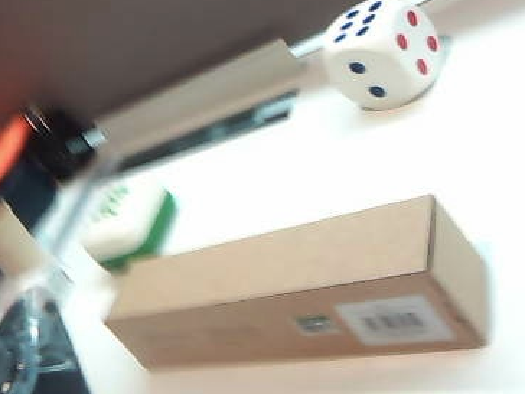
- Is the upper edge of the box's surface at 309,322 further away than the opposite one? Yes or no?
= No.
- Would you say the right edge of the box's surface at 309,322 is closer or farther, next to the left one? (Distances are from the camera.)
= Closer.
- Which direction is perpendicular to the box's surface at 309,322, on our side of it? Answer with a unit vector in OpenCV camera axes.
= x=-0.27, y=0.69, z=-0.68
